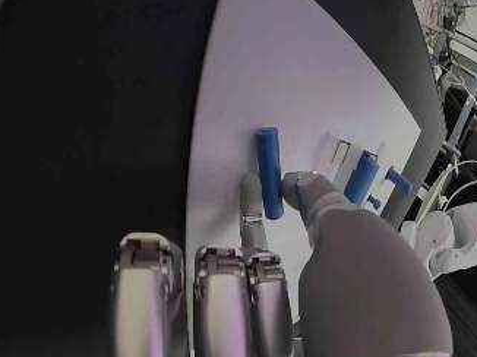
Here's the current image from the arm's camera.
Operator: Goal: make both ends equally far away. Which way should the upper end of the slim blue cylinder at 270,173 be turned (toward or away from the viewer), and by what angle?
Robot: Turn it away from the viewer by 23°
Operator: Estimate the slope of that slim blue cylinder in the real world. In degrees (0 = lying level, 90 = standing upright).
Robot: 11°
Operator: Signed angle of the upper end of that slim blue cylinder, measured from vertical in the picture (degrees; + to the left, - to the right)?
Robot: 6
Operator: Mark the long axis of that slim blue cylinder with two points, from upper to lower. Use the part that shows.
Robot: 265,127 and 275,219
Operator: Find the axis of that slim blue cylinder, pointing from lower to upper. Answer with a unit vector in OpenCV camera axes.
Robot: (-0.21, -0.90, -0.37)
